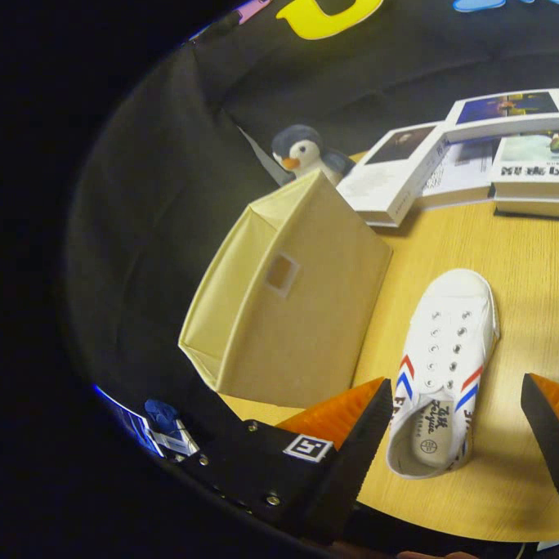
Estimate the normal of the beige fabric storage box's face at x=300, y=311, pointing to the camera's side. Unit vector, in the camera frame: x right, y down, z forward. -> x=0.54, y=0.02, z=-0.84
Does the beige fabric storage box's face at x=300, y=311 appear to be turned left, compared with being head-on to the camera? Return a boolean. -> False
